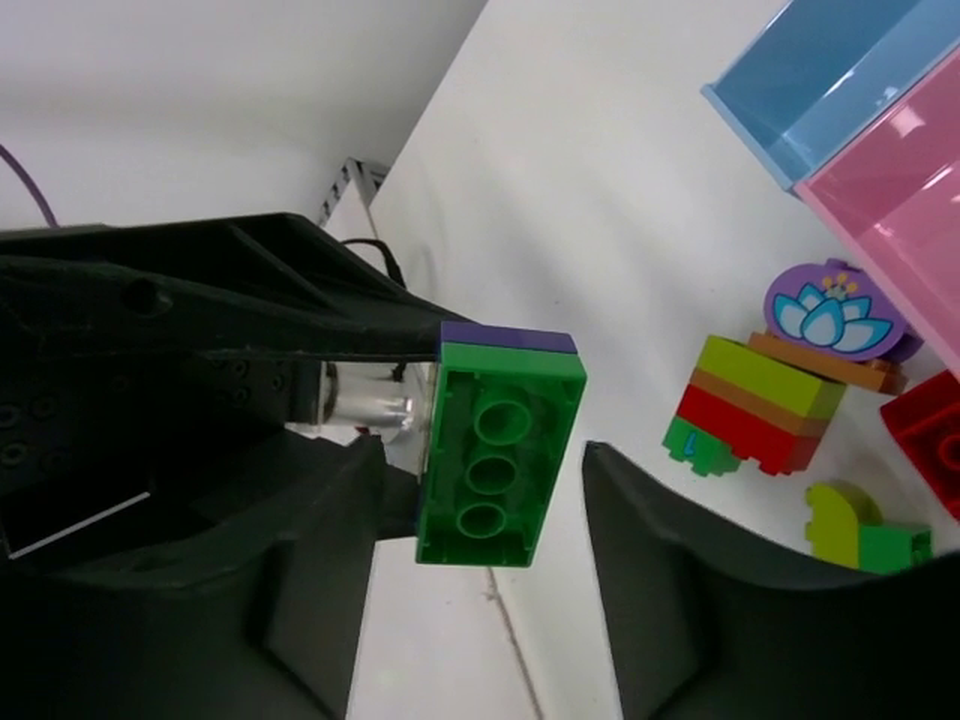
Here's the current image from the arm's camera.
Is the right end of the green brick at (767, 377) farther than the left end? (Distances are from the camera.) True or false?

false

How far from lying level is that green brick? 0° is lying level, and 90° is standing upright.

0 degrees

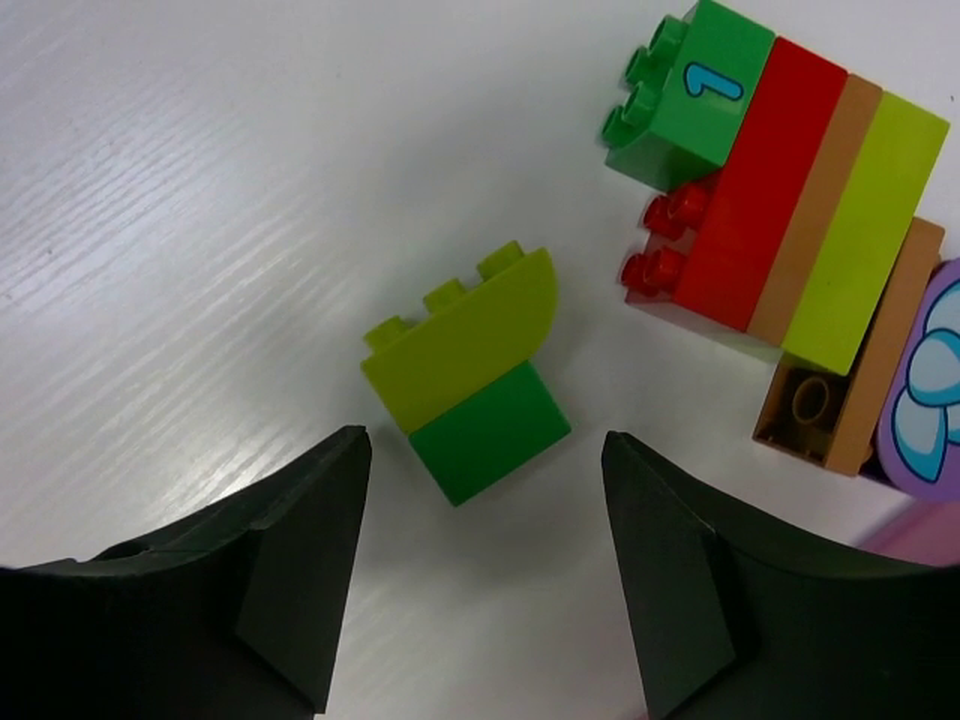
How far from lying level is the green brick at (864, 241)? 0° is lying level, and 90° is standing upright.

0 degrees

